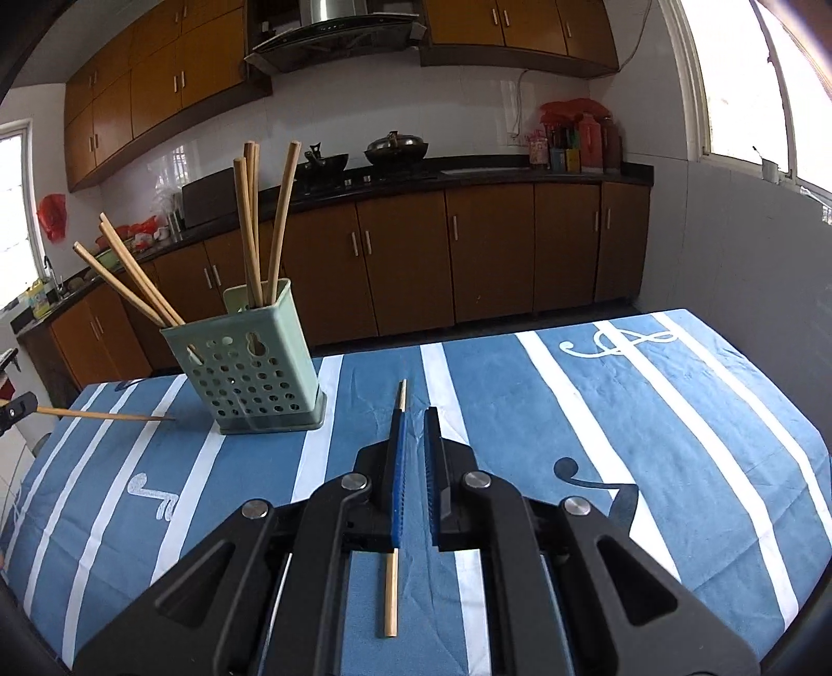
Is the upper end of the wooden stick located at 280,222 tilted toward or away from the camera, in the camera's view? toward
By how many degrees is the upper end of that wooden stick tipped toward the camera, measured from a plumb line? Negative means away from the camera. 14
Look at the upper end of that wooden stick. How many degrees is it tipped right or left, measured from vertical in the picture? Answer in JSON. {"direction": "right", "degrees": 9}
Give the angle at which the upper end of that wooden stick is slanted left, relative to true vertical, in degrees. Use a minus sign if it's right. -20
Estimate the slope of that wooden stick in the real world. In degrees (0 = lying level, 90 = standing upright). 66°
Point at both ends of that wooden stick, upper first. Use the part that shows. 296,141 and 271,304
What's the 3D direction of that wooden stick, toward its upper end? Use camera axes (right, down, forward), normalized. x=0.31, y=-0.78, z=-0.55
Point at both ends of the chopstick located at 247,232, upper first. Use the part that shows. 241,157 and 258,307
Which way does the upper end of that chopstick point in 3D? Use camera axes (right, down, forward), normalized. x=0.21, y=-0.63, z=-0.75
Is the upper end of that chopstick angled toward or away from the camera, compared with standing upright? toward
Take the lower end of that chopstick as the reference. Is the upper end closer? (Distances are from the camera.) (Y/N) Y
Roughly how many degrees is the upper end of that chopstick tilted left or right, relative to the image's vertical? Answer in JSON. {"direction": "left", "degrees": 7}
